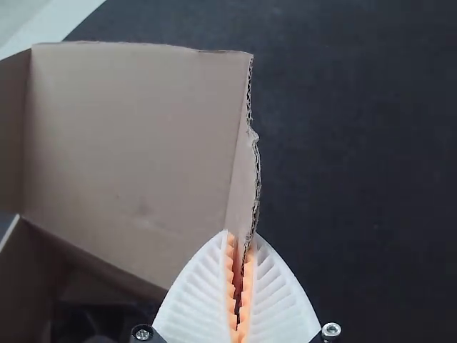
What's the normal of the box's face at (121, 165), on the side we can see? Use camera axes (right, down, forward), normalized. [-0.37, 0.14, -0.92]
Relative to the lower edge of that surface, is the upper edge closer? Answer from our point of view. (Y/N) Y
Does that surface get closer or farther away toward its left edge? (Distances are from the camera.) farther away
